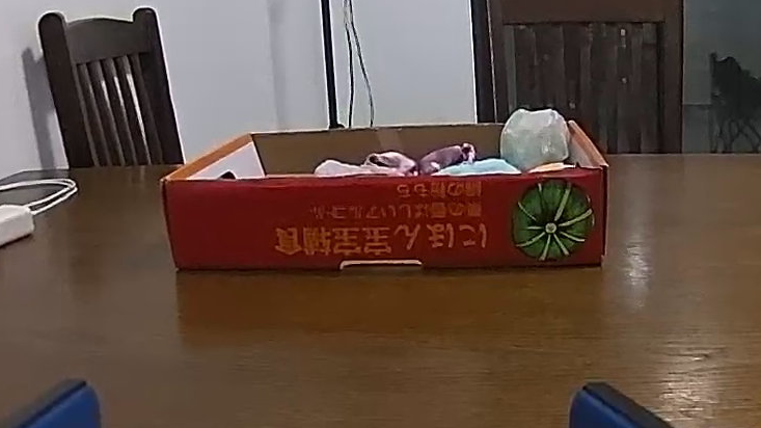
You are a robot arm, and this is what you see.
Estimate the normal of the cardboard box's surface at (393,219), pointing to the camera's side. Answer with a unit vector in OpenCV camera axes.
(-0.12, 0.32, -0.94)
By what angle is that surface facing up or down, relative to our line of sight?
down by 19°
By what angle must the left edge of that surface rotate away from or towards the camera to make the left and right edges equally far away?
turn it towards the camera by 7°
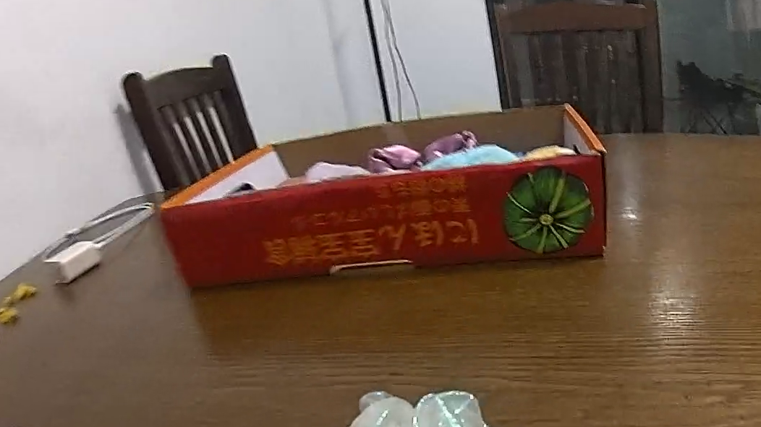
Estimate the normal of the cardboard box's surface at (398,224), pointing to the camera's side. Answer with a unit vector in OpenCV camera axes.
(-0.21, 0.37, -0.91)
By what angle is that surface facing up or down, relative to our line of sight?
down by 23°
